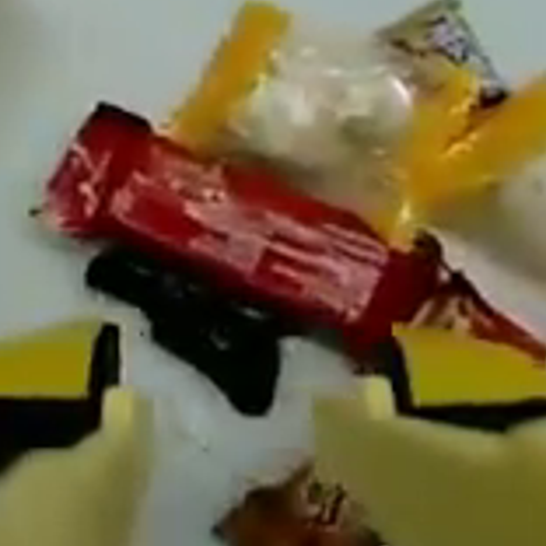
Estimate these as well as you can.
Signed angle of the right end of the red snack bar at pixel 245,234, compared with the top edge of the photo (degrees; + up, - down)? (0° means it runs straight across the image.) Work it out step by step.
Ends: right 431,307; left 62,152
Result: -23
